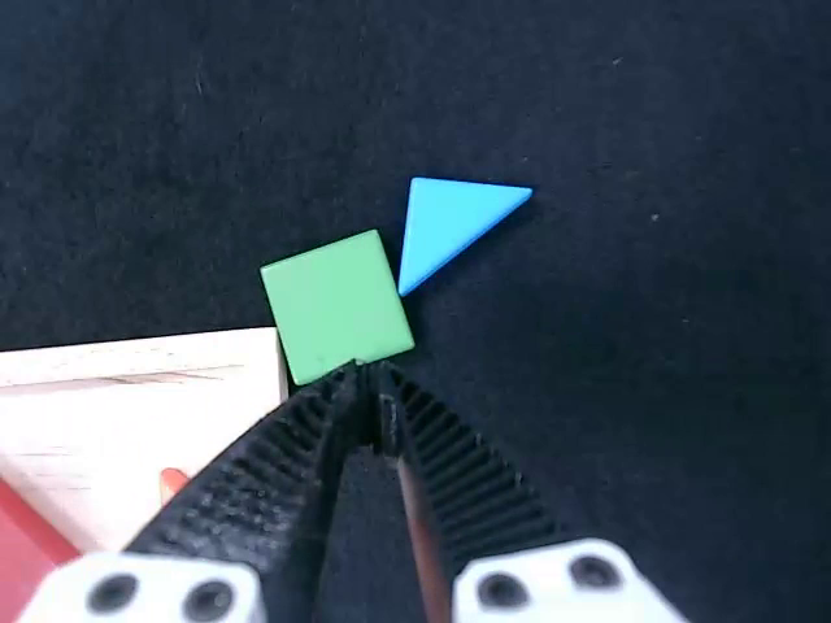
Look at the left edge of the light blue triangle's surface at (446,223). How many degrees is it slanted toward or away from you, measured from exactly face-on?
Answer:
0 deg.
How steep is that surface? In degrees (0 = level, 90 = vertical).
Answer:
1 deg.
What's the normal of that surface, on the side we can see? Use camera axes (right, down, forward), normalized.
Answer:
x=-0.05, y=-0.06, z=-1.00
